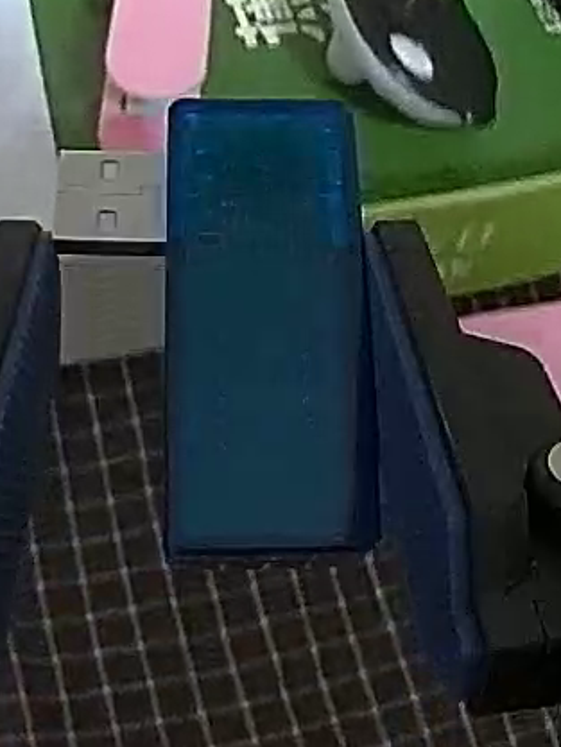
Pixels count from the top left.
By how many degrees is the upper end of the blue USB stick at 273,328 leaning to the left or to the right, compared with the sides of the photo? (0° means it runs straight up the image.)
To the left by 2°.
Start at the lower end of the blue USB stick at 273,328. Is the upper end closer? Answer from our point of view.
No.
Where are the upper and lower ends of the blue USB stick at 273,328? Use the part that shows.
266,97 and 279,559
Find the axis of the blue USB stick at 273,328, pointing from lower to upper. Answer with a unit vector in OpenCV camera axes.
x=-0.03, y=-0.98, z=0.21
